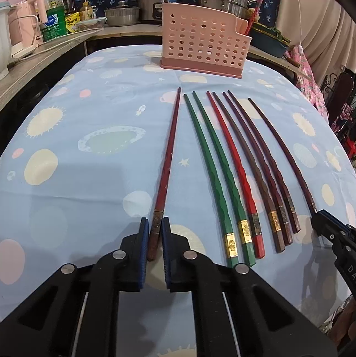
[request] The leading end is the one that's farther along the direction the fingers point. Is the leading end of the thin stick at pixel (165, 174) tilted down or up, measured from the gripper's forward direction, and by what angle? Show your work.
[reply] Ends: upper (179, 87); lower (149, 260)
Axis, lower to upper (right, down, forward): [0.11, -0.84, 0.53]
Fingers: [-0.14, -0.27, 0.95]
Result: Up by 43°.
